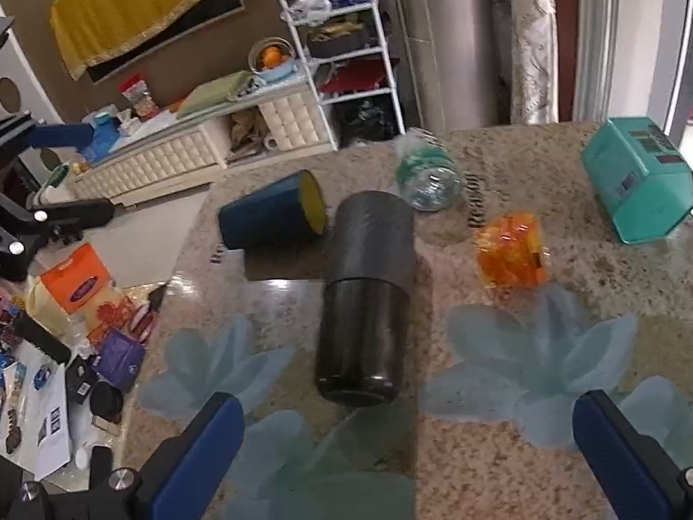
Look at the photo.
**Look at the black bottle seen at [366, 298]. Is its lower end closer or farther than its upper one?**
Closer

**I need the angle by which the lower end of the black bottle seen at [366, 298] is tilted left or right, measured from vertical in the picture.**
3° left

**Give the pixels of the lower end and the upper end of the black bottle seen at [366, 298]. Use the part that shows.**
[361, 406] and [373, 190]

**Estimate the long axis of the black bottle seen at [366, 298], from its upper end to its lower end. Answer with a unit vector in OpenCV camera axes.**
(-0.08, 0.87, -0.49)

